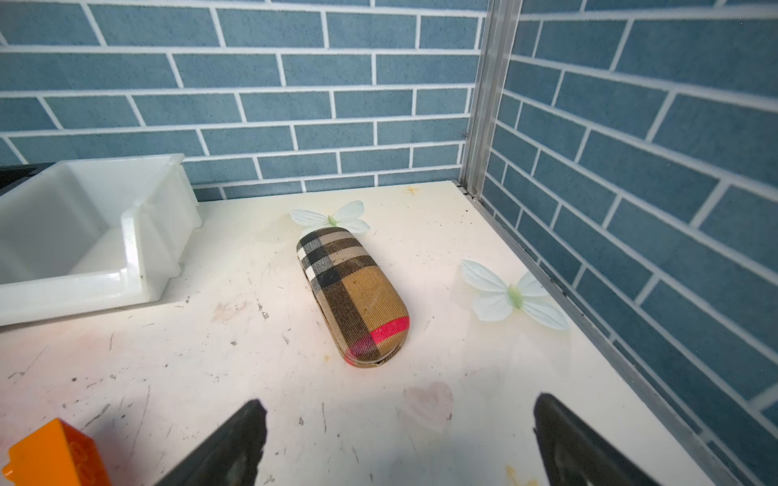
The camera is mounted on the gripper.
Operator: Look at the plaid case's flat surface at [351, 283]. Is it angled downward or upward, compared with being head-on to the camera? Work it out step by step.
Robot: Normal (right, down, forward): (-0.12, -0.73, -0.67)
Result: Up
